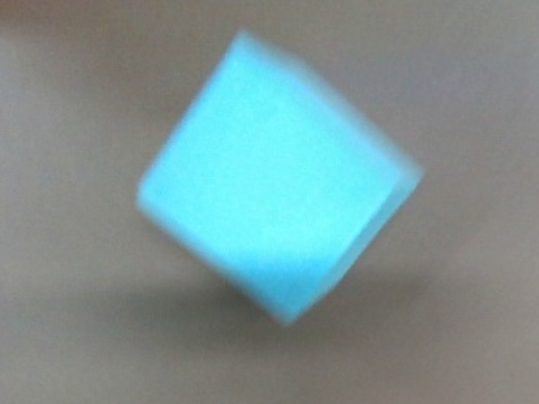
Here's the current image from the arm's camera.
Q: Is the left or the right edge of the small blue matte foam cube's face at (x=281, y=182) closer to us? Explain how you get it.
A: Normal (right, down, forward): [-0.33, 0.04, -0.94]
Result: the right edge
